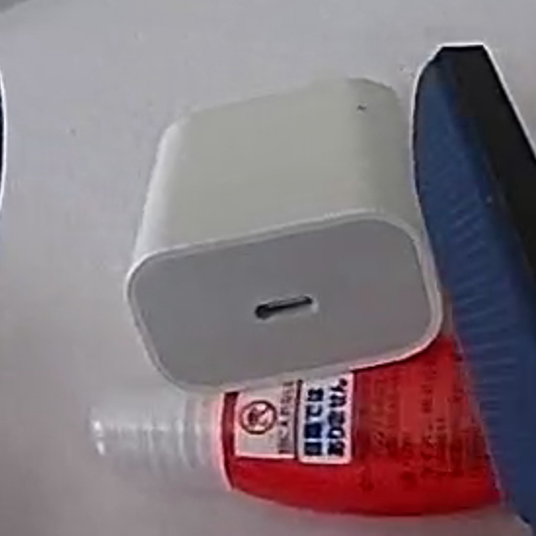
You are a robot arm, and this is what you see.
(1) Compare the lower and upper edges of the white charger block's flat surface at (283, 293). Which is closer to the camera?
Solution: the upper edge
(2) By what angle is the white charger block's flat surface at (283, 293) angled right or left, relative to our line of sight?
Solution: left by 3°
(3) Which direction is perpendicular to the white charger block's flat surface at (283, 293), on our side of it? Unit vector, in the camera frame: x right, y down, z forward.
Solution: x=-0.05, y=0.60, z=-0.80
